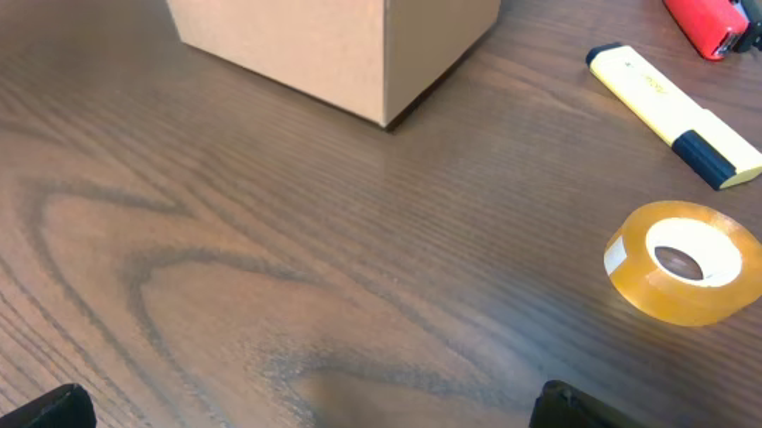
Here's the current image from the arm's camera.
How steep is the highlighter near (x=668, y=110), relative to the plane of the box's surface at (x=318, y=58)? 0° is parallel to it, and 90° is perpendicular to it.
38 degrees
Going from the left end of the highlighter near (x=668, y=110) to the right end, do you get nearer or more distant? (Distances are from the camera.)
Nearer
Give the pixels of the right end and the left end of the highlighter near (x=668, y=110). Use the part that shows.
(x=748, y=181) and (x=596, y=46)
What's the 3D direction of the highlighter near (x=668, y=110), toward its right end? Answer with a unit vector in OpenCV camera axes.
x=0.34, y=0.75, z=-0.57
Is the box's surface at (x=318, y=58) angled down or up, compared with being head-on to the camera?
Down
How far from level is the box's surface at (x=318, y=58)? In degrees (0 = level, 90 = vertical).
90 degrees
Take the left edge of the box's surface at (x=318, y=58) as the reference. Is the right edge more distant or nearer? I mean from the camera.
Nearer
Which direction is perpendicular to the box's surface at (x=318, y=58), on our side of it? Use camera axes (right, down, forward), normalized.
x=-0.52, y=0.66, z=-0.54
